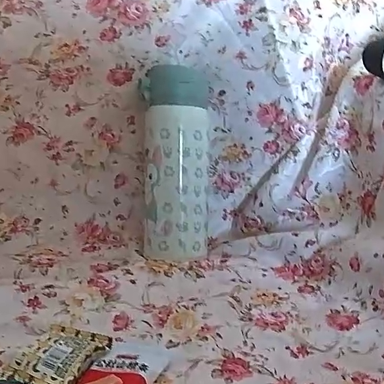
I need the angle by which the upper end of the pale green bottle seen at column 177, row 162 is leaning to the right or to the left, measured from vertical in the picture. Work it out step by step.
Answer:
Ends: upper column 171, row 62; lower column 178, row 262
Result: 2° left
